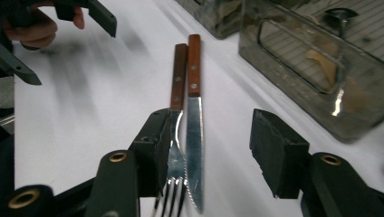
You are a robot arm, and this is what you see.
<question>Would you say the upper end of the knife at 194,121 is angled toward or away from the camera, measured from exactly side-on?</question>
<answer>away</answer>
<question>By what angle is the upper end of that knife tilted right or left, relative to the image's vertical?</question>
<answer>0 deg</answer>
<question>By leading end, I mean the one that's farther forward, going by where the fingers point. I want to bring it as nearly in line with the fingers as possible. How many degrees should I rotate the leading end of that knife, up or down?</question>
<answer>turn it down by 41 deg</answer>
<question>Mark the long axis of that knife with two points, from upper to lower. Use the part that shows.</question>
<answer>194,34 and 194,212</answer>
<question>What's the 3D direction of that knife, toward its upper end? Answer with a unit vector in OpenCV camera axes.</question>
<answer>x=0.01, y=-0.86, z=0.52</answer>
